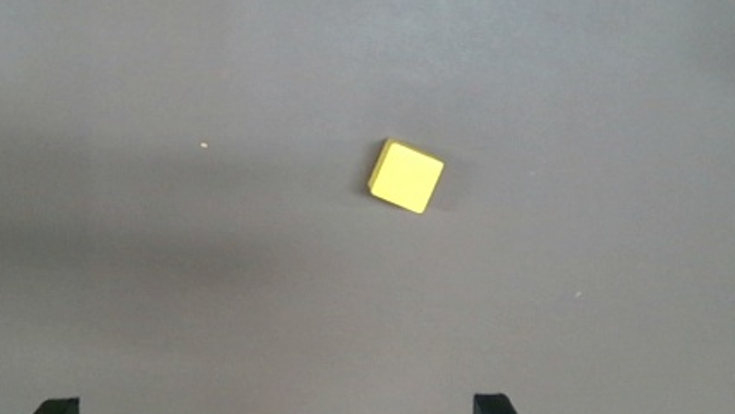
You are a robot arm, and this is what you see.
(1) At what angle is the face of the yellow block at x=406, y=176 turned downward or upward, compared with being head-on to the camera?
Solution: 4° down
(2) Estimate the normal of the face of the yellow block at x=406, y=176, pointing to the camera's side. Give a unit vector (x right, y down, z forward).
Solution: [0.04, 0.12, -0.99]
